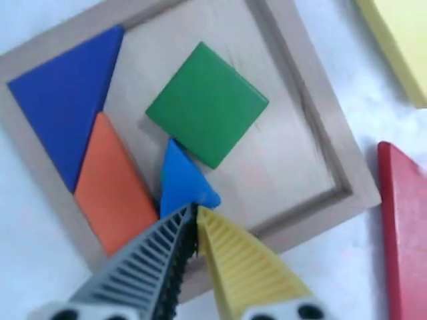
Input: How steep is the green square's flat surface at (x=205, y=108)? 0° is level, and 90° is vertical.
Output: 5 deg.
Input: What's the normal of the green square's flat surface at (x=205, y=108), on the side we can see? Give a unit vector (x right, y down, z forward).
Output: x=0.04, y=0.10, z=-0.99
